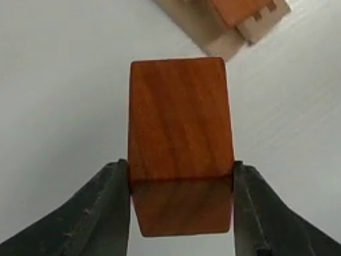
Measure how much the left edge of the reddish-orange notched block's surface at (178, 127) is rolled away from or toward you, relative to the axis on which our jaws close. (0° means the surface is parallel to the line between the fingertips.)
3° toward me
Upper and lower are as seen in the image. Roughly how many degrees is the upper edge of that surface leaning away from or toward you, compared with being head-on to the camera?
23° away from me
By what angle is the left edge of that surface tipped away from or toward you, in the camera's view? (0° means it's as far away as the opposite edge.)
1° toward me
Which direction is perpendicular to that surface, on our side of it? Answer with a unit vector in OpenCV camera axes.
(0.00, -0.40, -0.92)
